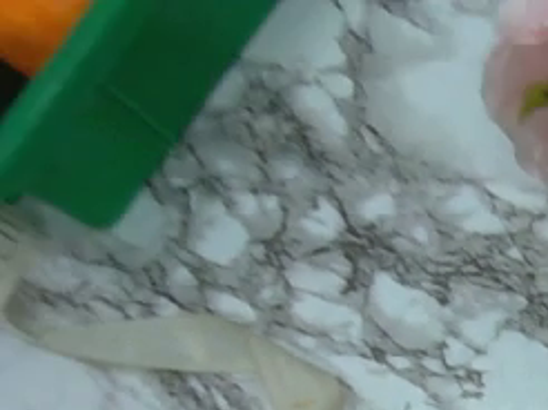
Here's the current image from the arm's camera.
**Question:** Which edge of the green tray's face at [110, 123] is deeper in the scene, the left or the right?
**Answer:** the right edge

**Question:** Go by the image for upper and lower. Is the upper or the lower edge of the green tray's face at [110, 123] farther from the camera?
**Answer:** the lower edge

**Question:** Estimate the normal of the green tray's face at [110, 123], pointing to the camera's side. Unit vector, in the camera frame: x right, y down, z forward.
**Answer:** (0.70, 0.47, -0.54)

